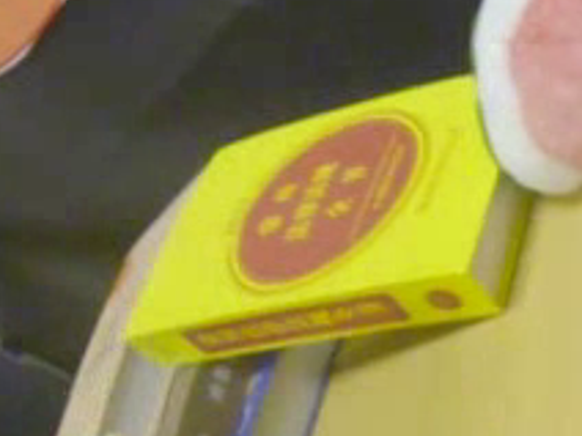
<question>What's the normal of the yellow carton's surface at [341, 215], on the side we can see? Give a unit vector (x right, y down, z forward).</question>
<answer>(-0.57, -0.63, -0.53)</answer>
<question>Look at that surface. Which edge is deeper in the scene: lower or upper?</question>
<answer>upper</answer>
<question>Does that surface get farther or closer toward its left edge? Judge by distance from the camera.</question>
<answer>farther</answer>
